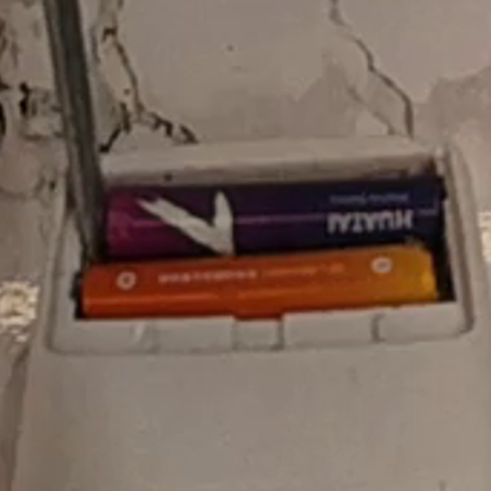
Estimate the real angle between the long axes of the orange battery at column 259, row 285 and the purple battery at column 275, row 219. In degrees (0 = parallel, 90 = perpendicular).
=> 1°
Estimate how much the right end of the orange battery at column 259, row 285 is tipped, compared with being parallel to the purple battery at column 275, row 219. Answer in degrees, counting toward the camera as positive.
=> 0
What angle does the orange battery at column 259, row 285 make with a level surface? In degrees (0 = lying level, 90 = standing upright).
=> 8°
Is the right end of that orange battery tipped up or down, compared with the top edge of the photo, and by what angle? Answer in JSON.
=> {"direction": "up", "degrees": 3}
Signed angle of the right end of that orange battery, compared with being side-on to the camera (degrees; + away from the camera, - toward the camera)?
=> -4
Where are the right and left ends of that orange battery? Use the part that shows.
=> column 437, row 273 and column 80, row 292
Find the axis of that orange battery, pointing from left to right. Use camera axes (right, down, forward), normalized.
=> [0.99, -0.06, -0.09]
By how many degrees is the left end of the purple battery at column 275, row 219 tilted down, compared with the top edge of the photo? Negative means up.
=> 3
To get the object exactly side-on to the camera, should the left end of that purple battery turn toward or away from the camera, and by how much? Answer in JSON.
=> {"turn": "toward", "degrees": 3}
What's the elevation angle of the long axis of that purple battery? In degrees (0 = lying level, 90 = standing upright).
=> 8°
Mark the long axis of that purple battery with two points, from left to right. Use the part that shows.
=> column 106, row 225 and column 445, row 209
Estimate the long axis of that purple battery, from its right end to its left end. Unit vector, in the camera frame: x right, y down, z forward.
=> [-1.00, 0.04, 0.09]
